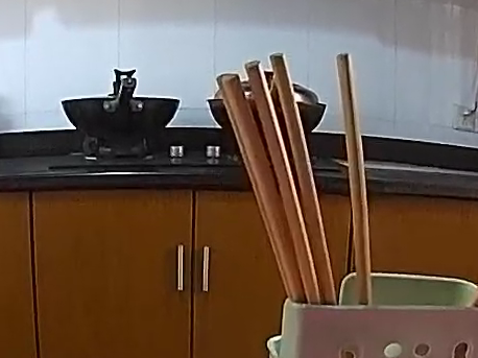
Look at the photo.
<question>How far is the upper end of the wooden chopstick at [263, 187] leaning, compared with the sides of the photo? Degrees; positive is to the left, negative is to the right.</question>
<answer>17</answer>
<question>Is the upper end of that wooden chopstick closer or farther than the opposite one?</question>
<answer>Closer.</answer>
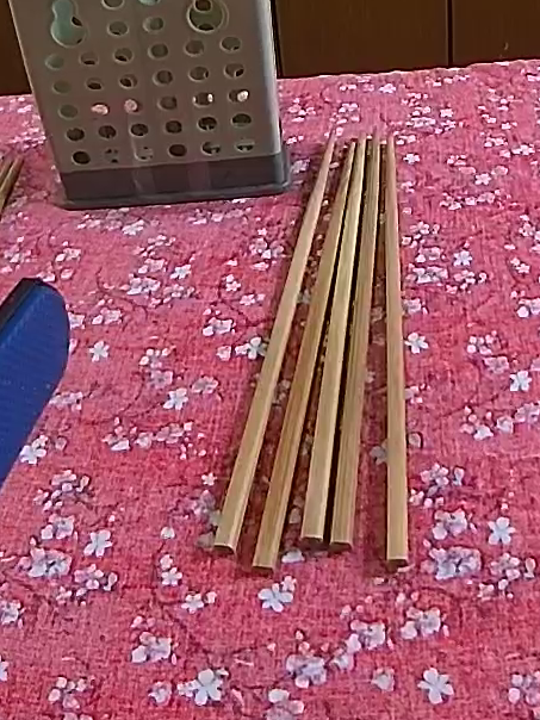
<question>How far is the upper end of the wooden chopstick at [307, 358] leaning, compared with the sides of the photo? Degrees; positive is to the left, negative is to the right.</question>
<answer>-12</answer>
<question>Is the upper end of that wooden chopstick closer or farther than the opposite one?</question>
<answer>Farther.</answer>
